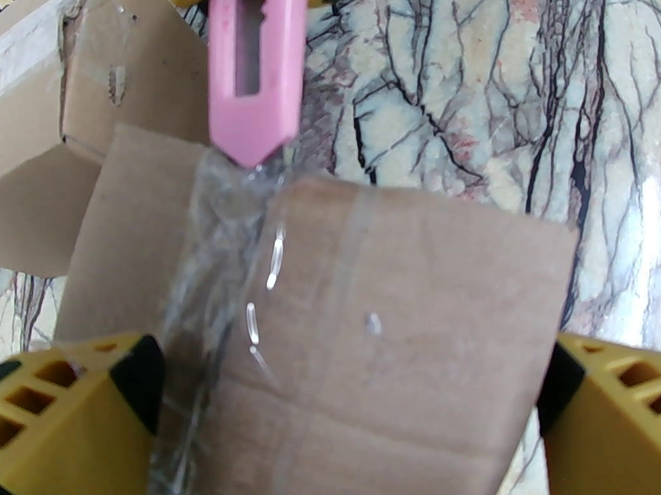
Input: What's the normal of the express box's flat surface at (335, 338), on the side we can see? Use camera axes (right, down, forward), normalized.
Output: (-0.29, -0.19, -0.94)
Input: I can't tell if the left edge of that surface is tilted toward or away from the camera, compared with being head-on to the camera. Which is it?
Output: away
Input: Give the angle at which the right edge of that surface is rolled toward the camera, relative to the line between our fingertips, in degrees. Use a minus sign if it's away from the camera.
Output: 17
